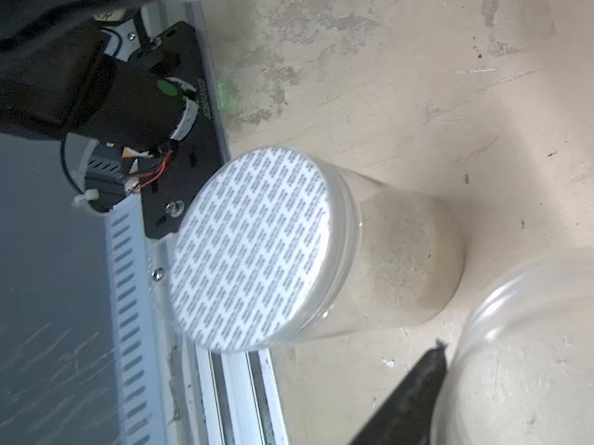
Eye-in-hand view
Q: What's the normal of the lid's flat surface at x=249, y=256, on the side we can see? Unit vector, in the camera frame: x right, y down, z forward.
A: x=-0.71, y=-0.18, z=-0.68
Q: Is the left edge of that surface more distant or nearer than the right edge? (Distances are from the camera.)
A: More distant
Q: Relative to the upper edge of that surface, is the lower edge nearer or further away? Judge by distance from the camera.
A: Nearer
